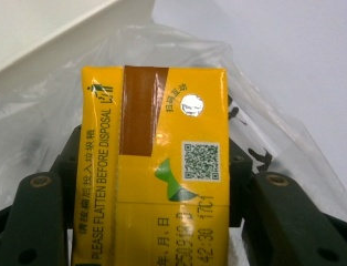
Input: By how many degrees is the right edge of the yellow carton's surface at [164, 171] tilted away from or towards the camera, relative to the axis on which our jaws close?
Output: 2° towards the camera
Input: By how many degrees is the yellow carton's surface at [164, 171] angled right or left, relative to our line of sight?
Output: 6° right
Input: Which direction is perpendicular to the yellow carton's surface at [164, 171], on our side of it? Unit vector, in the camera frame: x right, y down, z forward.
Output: x=0.14, y=-0.18, z=-0.97
